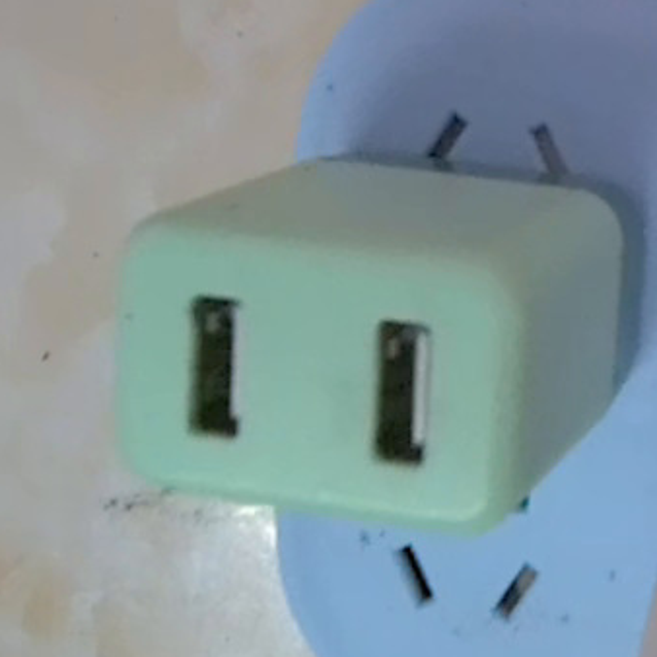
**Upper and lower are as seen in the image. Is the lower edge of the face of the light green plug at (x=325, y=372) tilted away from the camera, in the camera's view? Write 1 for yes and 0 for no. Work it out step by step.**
Normal (right, down, forward): (-0.45, 0.23, -0.86)
Result: 1

